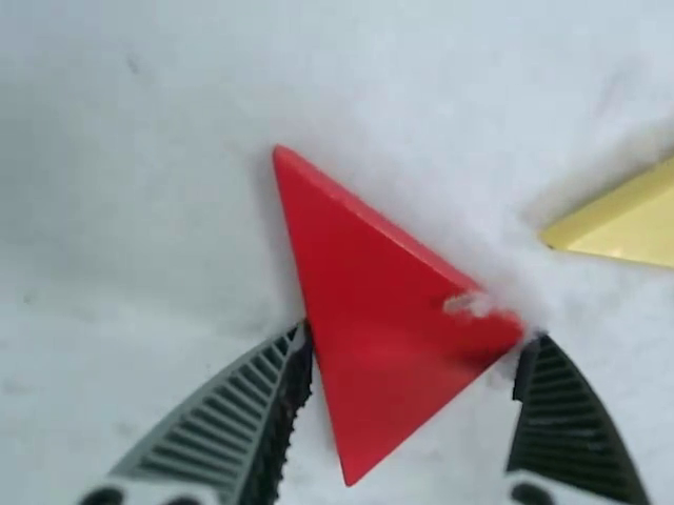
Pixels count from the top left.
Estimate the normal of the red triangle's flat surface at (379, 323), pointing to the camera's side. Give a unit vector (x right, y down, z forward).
[-0.04, 0.46, -0.88]
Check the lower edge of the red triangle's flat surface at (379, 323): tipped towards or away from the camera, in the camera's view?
Away
